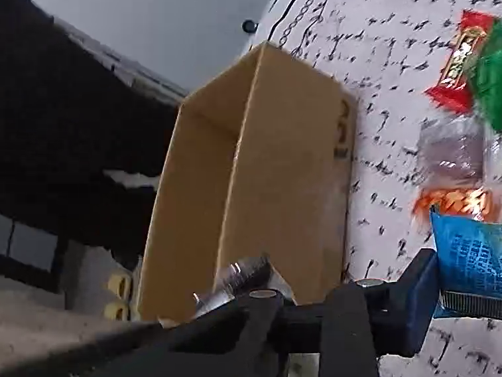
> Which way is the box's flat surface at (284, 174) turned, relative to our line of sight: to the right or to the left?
Right.
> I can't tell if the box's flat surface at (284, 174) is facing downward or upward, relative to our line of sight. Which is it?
Up.
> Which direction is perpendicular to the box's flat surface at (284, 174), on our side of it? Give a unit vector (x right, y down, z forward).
(0.49, -0.21, -0.85)
